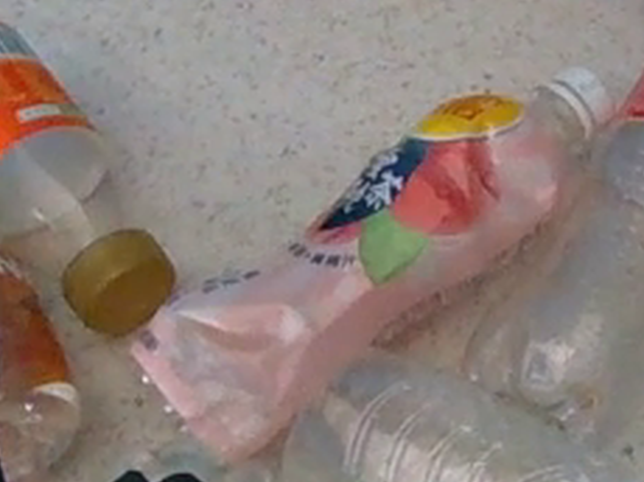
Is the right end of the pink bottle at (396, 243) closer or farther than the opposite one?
farther
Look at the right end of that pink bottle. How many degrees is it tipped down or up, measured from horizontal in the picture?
up by 39°
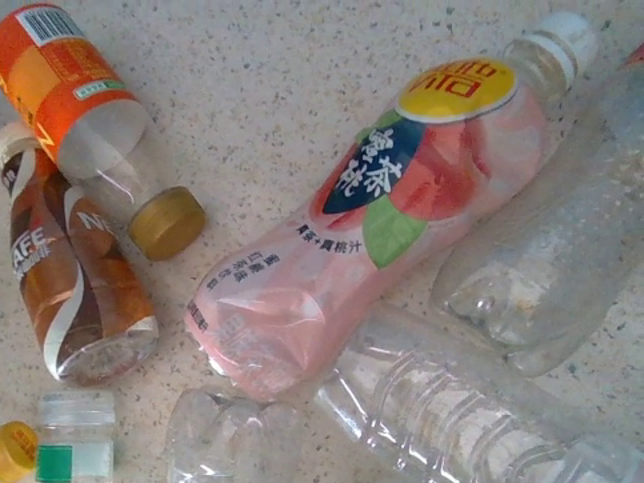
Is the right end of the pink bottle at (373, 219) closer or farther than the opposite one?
farther
